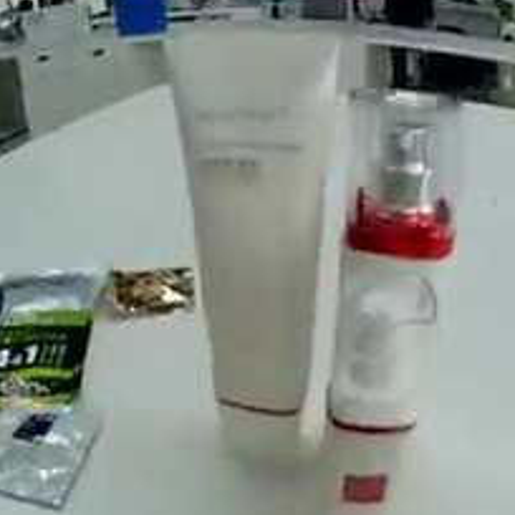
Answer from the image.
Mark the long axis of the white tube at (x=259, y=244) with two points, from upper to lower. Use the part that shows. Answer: (x=249, y=29) and (x=264, y=461)
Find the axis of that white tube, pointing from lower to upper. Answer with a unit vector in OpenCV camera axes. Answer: x=-0.03, y=-0.90, z=-0.44
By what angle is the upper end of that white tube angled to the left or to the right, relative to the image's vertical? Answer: Left by 2°.
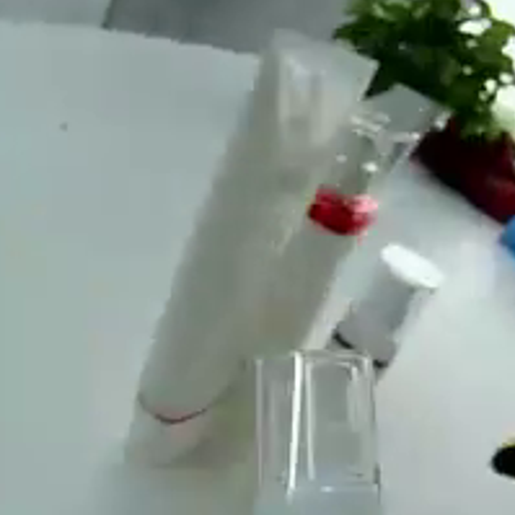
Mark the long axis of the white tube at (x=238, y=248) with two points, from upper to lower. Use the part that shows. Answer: (x=330, y=42) and (x=157, y=461)
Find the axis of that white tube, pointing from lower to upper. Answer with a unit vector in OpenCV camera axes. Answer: x=0.35, y=-0.82, z=-0.45
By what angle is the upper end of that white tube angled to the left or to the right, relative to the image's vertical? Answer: Right by 22°.
